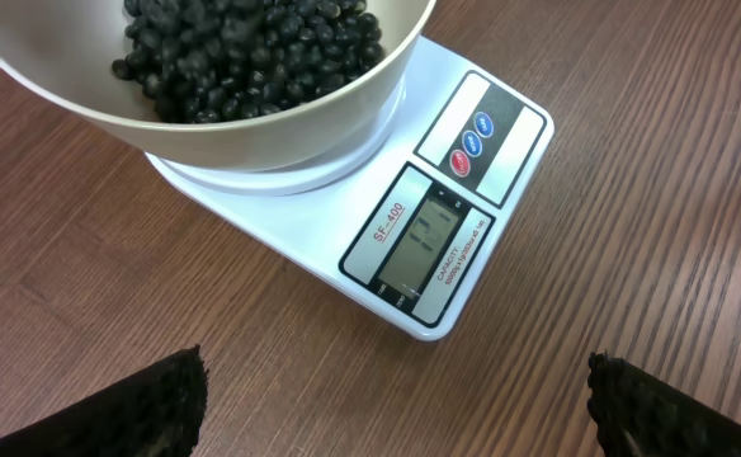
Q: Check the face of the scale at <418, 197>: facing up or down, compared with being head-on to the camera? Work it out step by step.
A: Normal (right, down, forward): (0.08, -0.27, -0.96)
Result: Up
